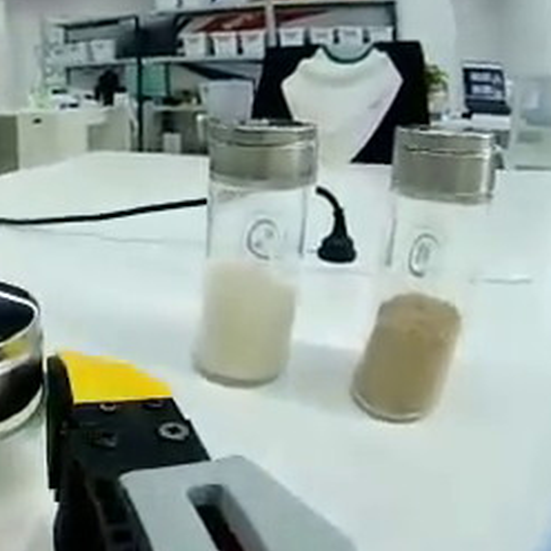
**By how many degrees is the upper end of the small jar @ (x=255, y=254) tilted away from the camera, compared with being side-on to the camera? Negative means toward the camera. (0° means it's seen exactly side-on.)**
-20

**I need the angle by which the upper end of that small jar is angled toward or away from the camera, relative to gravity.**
0 degrees

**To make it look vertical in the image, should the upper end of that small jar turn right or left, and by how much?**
turn it 6 degrees left

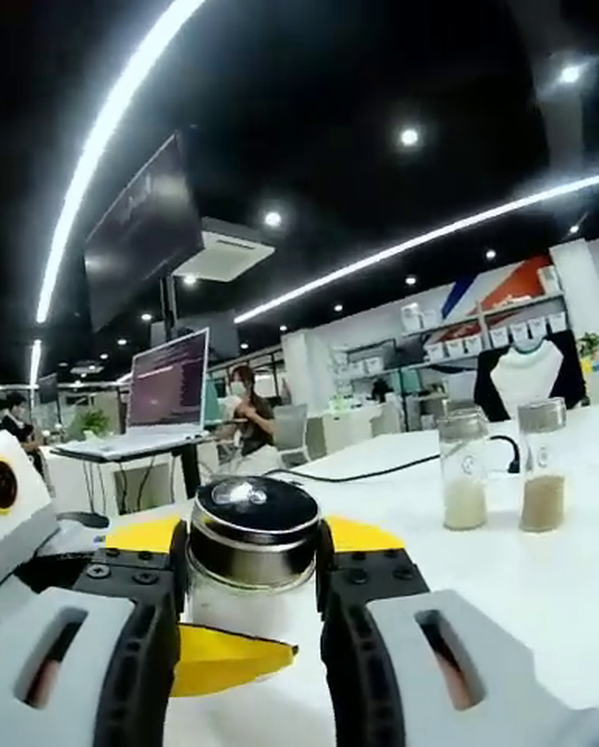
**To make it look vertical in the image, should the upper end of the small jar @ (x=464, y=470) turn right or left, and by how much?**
turn it 1 degree right

